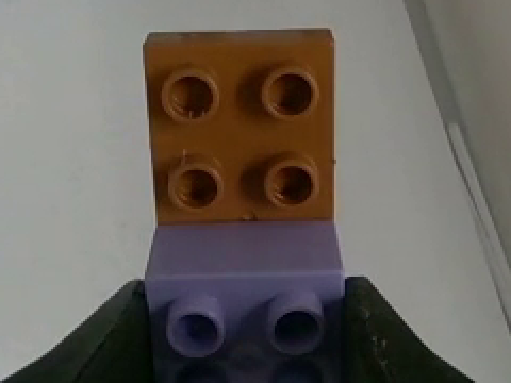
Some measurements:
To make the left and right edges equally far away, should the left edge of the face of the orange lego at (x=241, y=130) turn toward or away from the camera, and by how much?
turn it 3° toward the camera
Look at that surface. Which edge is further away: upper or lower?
lower
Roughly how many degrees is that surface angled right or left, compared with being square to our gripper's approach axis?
0°
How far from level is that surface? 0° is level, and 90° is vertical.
44°
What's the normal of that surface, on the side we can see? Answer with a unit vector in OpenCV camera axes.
x=-0.03, y=0.29, z=-0.96
